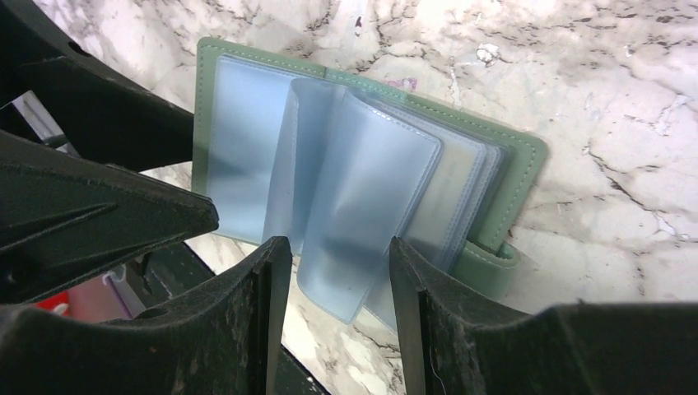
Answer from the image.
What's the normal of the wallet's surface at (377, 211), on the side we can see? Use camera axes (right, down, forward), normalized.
[-0.42, 0.27, -0.87]
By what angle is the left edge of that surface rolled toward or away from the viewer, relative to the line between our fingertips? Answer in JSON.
{"direction": "away", "degrees": 24}
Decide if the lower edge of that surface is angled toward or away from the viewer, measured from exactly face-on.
away
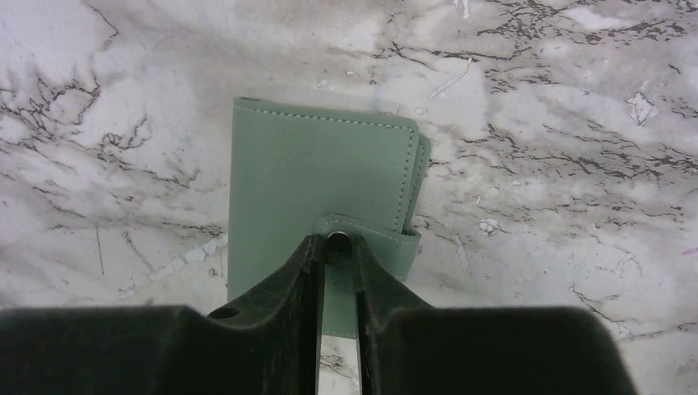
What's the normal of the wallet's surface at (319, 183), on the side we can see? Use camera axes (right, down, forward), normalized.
[-0.12, 0.32, -0.94]
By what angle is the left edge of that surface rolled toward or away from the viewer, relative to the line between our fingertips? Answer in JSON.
{"direction": "away", "degrees": 7}
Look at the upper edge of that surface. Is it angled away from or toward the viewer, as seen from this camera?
toward
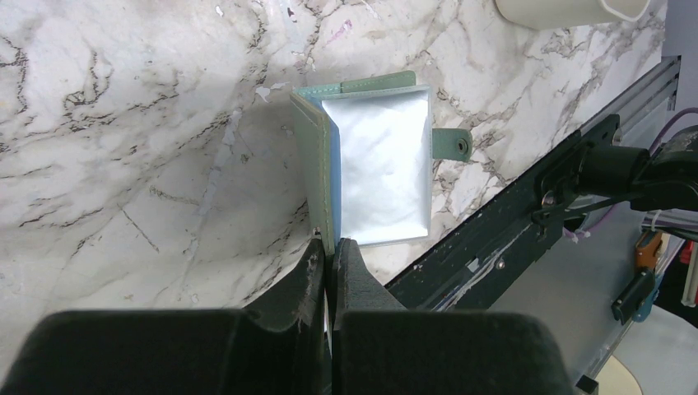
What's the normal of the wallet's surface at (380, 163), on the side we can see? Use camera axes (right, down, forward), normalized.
[0.27, 0.32, -0.91]
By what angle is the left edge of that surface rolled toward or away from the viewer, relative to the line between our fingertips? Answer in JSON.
{"direction": "toward", "degrees": 16}
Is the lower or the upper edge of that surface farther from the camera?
lower
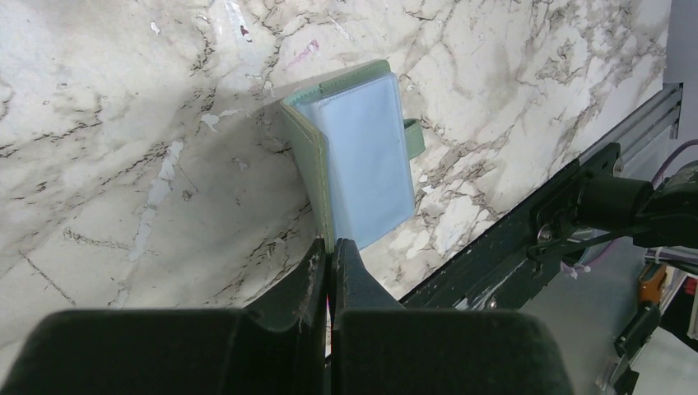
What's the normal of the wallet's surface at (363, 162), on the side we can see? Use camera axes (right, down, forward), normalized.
[0.57, 0.24, -0.79]
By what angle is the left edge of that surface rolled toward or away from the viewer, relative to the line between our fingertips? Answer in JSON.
{"direction": "toward", "degrees": 35}
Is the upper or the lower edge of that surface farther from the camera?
lower
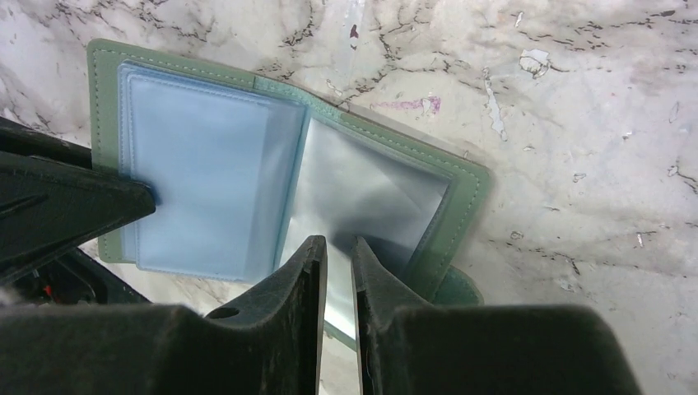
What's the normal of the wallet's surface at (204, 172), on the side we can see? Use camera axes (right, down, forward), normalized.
[0.04, 0.44, -0.90]
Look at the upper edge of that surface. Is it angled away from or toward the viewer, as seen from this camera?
toward
